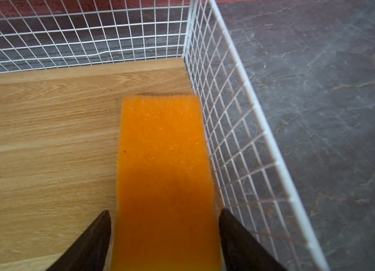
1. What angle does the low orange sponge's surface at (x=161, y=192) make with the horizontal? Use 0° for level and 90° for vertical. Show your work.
Normal (right, down, forward): (0.17, -0.42, -0.89)
Up: (0.19, -0.43, -0.88)
Result: 2 deg
